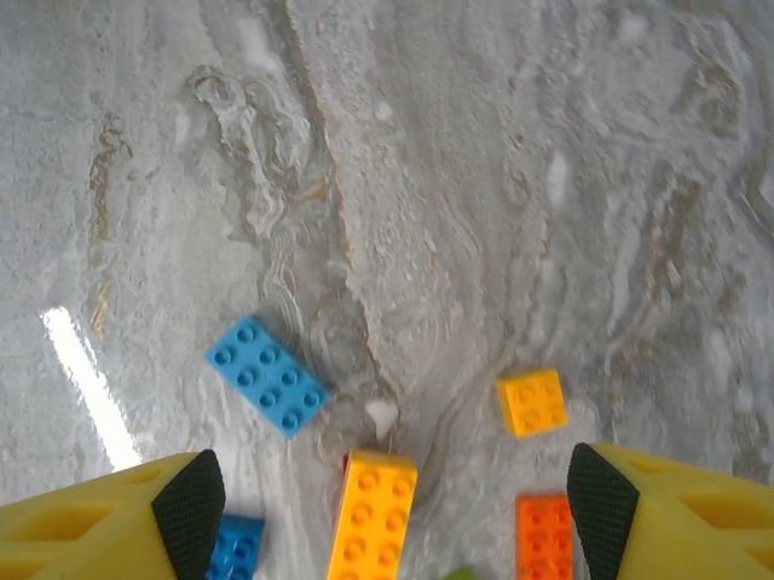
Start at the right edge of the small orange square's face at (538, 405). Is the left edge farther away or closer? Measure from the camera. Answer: closer
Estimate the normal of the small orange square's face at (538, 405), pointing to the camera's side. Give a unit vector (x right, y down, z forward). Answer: (0.09, -0.08, -0.99)
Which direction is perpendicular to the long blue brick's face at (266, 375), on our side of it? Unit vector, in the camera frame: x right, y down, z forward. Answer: (0.14, -0.04, -0.99)
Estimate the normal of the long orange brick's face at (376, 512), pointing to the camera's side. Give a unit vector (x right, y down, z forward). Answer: (0.13, -0.05, -0.99)
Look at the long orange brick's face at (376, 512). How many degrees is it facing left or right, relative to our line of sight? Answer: 7 degrees right
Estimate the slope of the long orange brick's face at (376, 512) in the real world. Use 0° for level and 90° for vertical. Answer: 2 degrees
